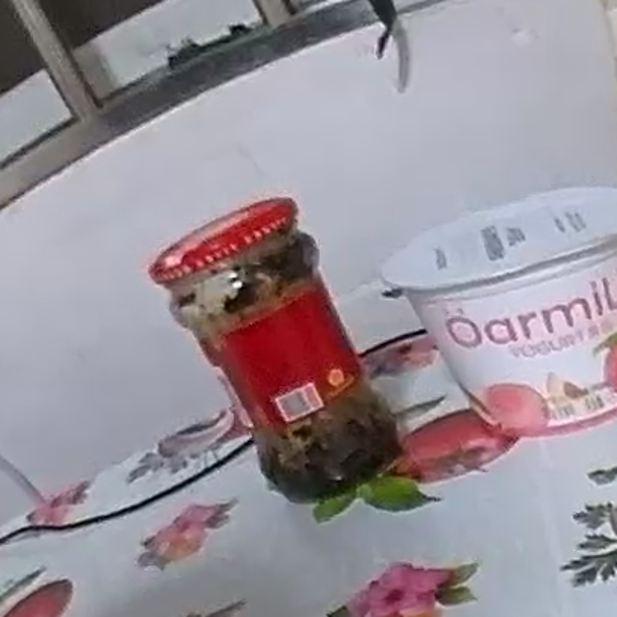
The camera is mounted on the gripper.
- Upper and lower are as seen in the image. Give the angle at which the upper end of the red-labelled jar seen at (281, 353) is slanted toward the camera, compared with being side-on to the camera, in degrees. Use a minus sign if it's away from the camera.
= 17
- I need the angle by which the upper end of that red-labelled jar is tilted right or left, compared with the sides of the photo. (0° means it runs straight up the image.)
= 27° left
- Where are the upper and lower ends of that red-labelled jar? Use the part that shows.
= (214, 220) and (348, 489)
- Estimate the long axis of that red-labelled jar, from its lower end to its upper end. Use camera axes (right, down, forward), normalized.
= [-0.40, -0.88, -0.25]
